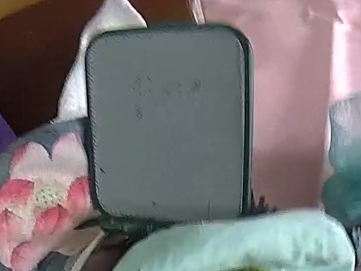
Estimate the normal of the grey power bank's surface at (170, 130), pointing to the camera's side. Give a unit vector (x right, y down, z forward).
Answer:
(-0.37, 0.09, -0.93)
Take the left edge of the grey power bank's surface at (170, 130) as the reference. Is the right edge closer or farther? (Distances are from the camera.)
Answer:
Closer
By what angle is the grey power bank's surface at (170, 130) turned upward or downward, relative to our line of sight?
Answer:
Downward by 5°
